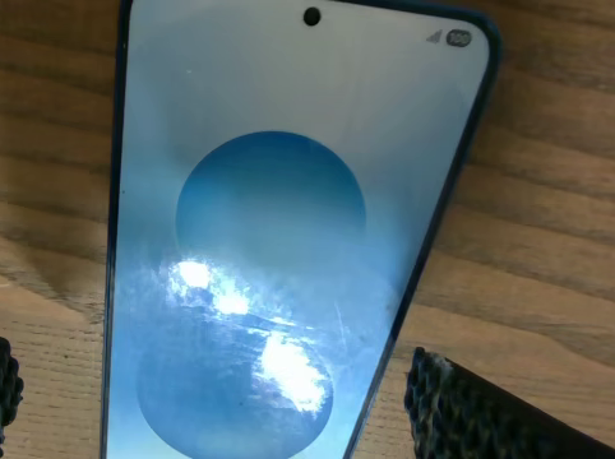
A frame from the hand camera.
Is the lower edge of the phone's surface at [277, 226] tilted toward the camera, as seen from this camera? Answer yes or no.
No
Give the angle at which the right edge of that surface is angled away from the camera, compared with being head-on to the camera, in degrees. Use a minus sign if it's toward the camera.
5
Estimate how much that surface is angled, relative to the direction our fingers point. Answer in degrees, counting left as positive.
3
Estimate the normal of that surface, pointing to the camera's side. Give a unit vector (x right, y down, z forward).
(0.15, 0.37, -0.92)
